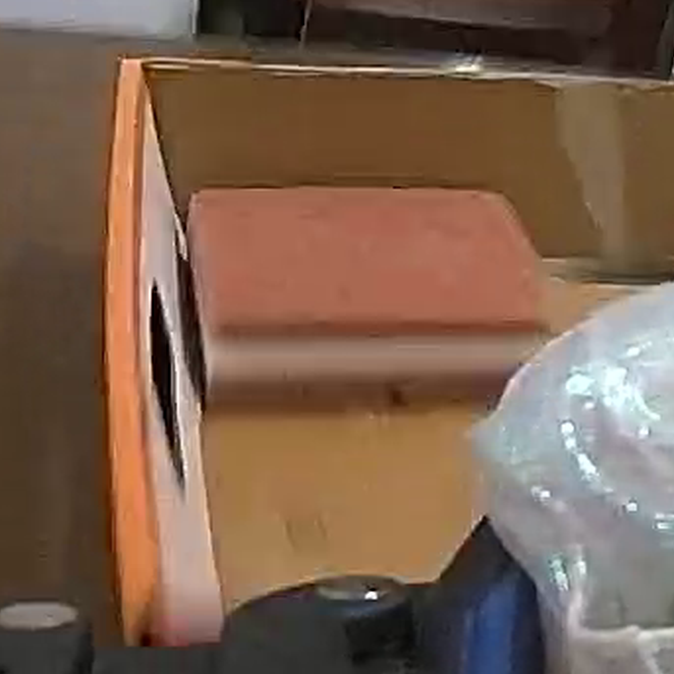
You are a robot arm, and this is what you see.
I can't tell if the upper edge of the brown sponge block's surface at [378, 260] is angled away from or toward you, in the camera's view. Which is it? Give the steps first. Normal (right, down, forward): (0.09, -0.75, -0.65)
Result: away
